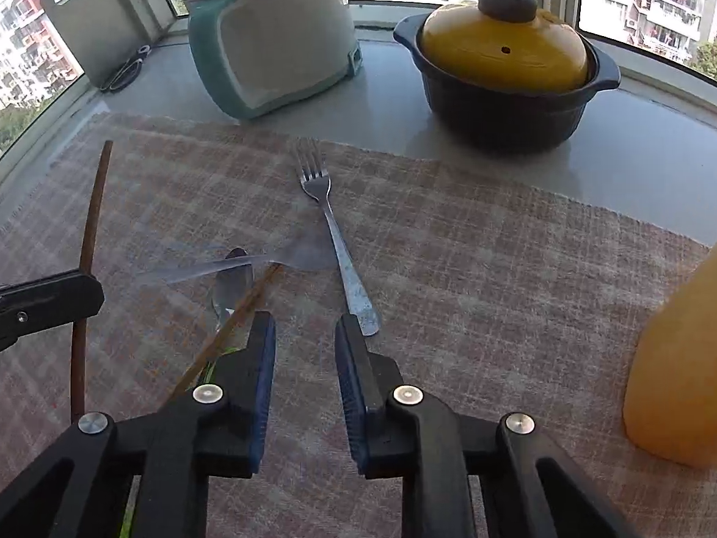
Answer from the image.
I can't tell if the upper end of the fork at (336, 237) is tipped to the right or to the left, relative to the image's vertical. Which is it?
left
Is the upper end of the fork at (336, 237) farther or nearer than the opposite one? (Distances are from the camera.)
farther
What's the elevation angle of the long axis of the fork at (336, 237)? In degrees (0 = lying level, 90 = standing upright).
0 degrees
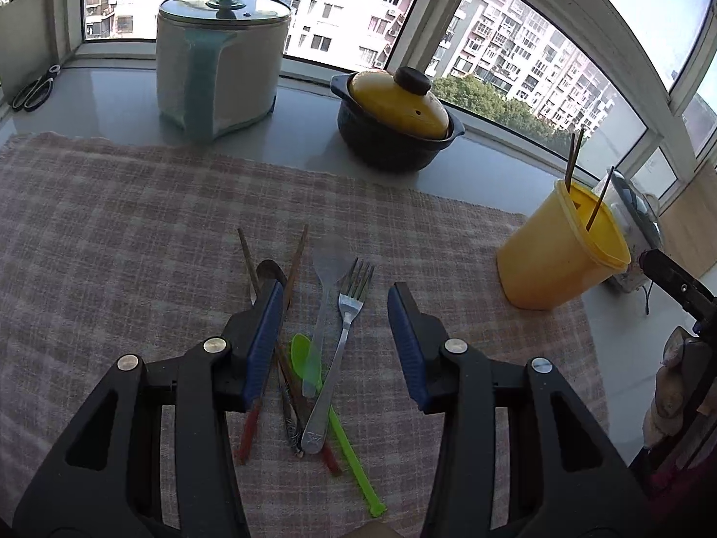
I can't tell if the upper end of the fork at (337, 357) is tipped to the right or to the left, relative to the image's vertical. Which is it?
right
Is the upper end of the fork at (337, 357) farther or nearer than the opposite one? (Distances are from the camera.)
farther
